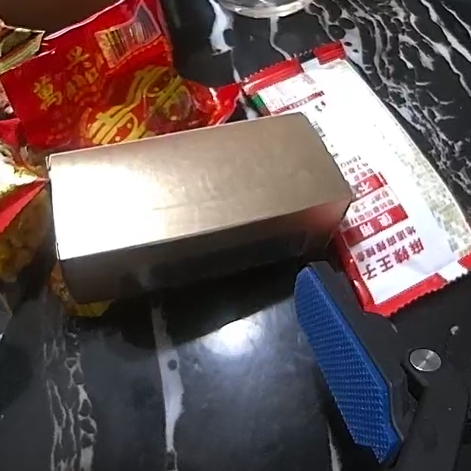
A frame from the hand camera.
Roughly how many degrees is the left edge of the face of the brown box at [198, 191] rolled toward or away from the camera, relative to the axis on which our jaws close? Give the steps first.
Normal (right, down, forward): (0.15, -0.48, -0.87)
Line between the fingertips: (0.98, -0.02, 0.20)
Result: 1 deg away

